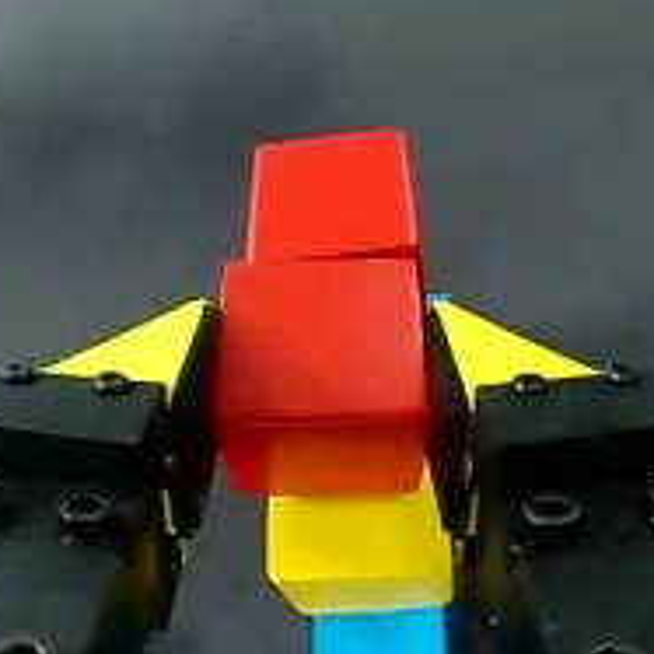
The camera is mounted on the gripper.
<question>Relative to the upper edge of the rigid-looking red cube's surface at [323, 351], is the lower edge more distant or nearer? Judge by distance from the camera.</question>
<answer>nearer</answer>
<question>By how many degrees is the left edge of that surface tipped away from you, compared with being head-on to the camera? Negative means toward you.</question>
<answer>8</answer>
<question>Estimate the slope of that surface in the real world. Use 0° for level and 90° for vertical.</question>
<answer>5°</answer>
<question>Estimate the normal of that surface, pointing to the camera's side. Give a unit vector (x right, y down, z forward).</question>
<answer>[-0.11, -0.50, -0.86]</answer>
